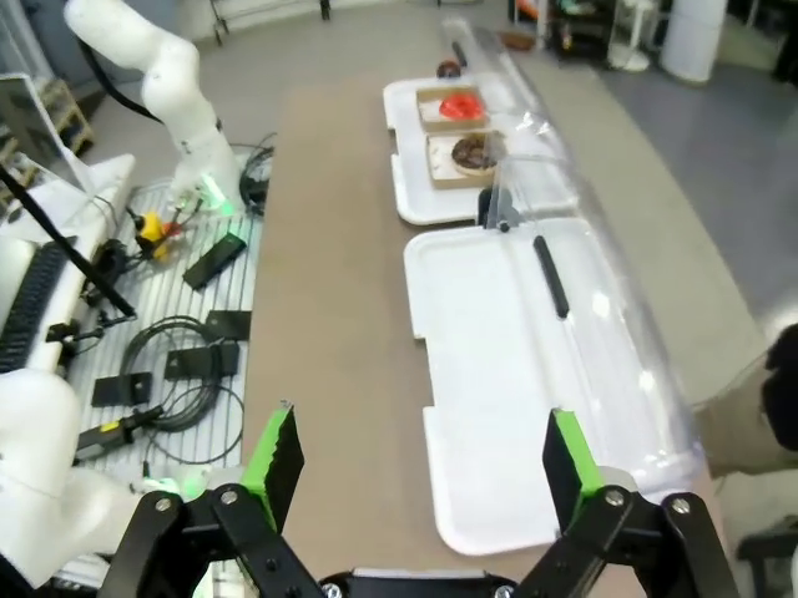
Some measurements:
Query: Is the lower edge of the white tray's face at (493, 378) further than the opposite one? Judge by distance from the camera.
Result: Nope
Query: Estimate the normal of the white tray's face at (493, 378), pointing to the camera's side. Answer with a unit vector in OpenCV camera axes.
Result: [-0.09, -0.57, -0.82]
